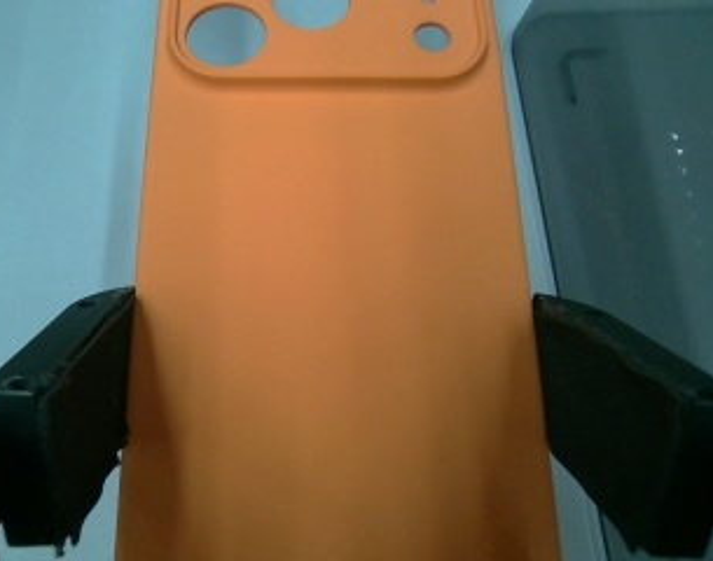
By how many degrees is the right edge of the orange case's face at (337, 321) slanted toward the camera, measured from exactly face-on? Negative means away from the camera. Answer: -6
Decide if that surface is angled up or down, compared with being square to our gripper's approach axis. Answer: up
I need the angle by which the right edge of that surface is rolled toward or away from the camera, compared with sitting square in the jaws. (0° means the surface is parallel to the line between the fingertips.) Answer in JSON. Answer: {"direction": "toward", "degrees": 1}
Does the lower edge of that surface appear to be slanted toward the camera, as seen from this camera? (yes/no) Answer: yes
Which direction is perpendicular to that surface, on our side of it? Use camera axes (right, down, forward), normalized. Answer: (0.14, -0.24, -0.96)
